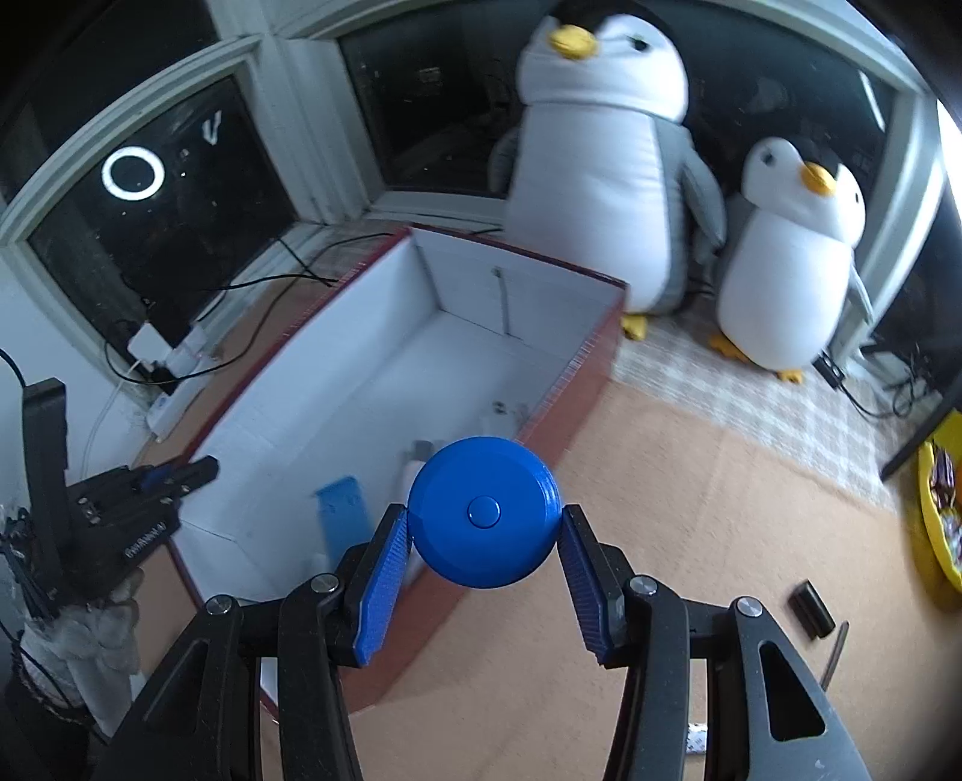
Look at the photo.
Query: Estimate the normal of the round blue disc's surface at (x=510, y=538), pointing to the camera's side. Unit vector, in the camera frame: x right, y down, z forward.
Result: (-0.08, -0.29, -0.95)
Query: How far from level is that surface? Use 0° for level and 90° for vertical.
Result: 18°.
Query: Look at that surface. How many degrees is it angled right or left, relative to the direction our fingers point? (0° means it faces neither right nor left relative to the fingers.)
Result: Left by 5°.
